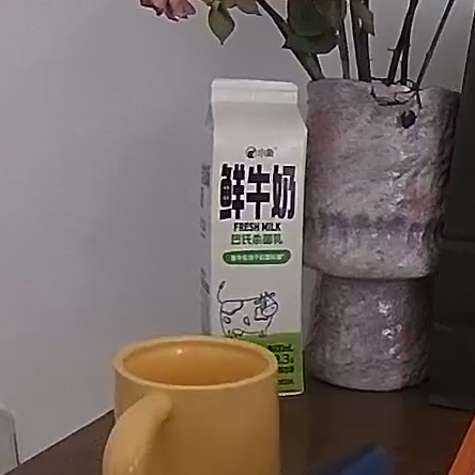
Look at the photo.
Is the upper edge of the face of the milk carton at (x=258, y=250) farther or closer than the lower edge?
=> Closer.
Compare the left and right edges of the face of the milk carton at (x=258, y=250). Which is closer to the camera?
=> The left edge.
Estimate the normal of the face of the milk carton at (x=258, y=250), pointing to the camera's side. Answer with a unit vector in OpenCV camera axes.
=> x=0.16, y=0.13, z=-0.98
